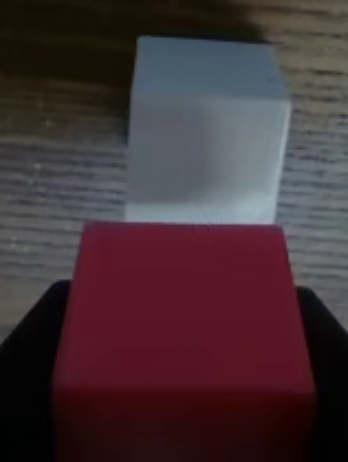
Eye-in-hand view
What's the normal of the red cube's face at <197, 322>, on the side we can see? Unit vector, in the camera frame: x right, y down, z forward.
x=0.04, y=-0.76, z=-0.65

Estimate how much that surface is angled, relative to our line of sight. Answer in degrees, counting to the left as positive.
-5

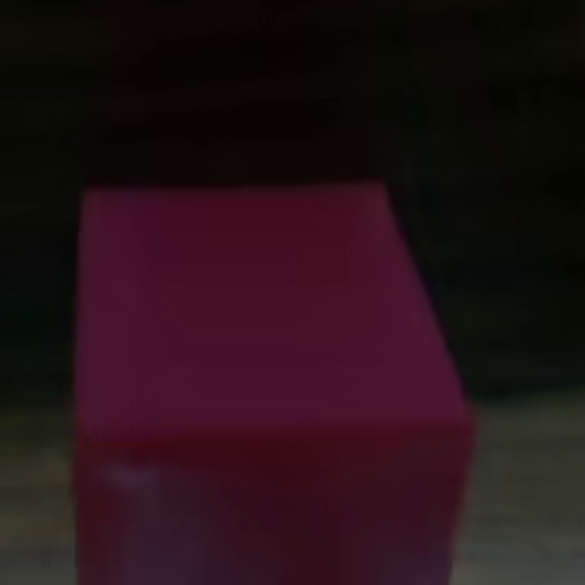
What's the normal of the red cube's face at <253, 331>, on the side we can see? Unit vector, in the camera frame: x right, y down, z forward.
x=0.05, y=-0.80, z=-0.60

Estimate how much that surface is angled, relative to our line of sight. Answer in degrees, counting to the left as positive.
-3

